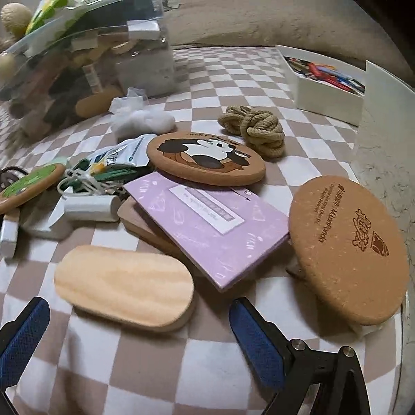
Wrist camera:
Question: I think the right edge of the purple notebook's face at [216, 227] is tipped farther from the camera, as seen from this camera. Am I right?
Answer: yes

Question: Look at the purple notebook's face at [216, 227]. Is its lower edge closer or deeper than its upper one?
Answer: closer

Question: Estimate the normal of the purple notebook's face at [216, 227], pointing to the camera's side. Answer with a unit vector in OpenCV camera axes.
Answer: x=0.07, y=-0.77, z=-0.63

